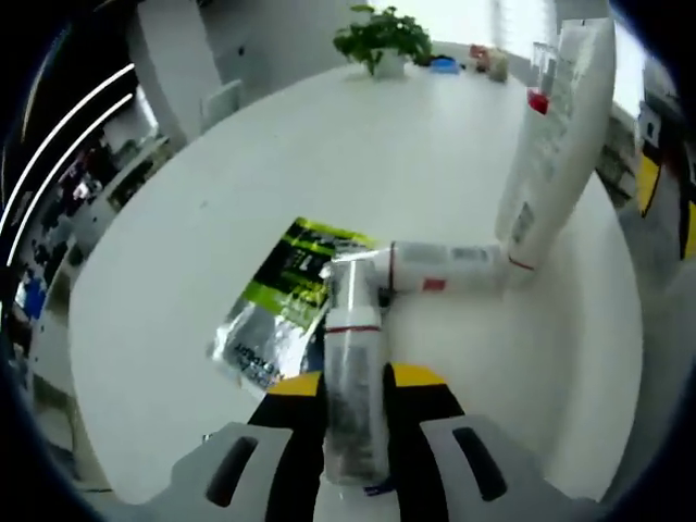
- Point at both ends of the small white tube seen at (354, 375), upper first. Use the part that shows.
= (350, 259) and (359, 486)
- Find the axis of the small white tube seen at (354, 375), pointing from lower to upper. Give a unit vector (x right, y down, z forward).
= (-0.02, -0.82, 0.57)
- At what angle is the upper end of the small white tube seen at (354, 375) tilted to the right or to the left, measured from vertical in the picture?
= to the left by 2°
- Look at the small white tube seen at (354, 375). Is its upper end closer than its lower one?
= no
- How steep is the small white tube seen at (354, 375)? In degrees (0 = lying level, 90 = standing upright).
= 1°
